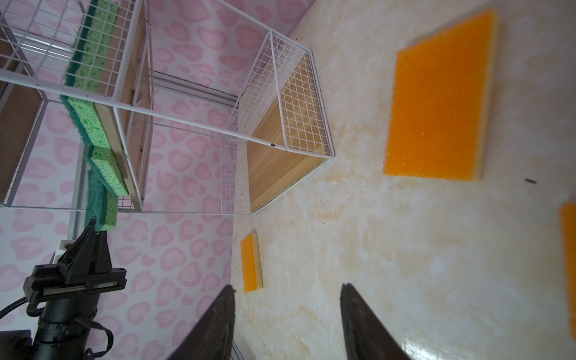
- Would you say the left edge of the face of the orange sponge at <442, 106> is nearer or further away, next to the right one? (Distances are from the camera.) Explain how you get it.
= Normal (right, down, forward): (-0.83, -0.07, -0.55)
Result: Further away.
